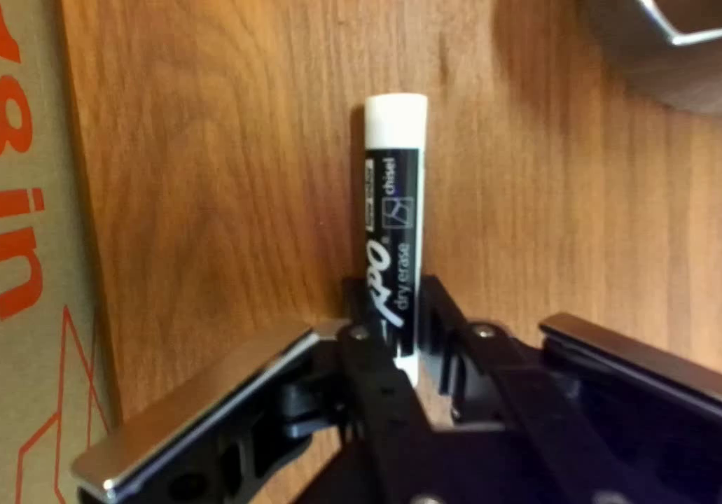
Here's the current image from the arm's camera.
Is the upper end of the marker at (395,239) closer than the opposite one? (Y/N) Y
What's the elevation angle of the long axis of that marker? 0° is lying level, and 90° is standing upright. 4 degrees
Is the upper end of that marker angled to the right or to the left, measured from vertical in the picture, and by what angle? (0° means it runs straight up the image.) 1 degree left
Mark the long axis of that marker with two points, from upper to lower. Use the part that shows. (393,93) and (397,383)
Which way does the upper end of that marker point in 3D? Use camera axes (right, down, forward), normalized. x=-0.03, y=-0.97, z=-0.23
